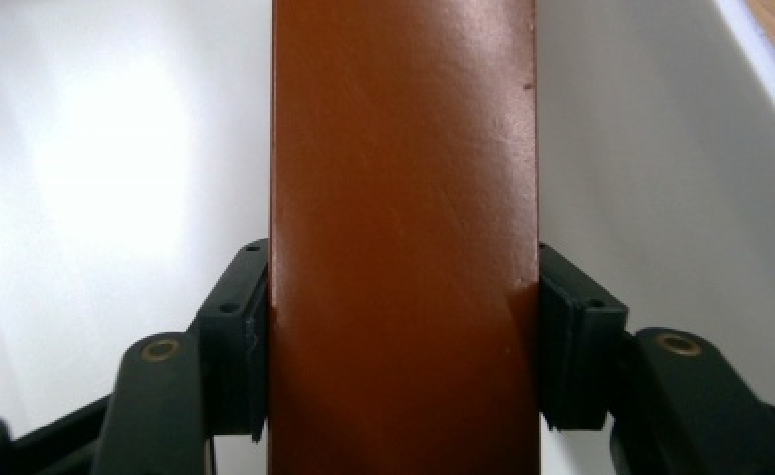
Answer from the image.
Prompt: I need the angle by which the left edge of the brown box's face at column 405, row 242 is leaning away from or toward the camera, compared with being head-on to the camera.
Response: 8 deg toward

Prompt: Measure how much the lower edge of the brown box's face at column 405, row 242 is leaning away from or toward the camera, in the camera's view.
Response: 3 deg toward

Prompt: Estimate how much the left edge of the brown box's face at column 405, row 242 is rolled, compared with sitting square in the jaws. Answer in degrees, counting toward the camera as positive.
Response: 1

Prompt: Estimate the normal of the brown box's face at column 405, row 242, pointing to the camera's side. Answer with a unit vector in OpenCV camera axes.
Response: x=0.09, y=-0.07, z=-0.99

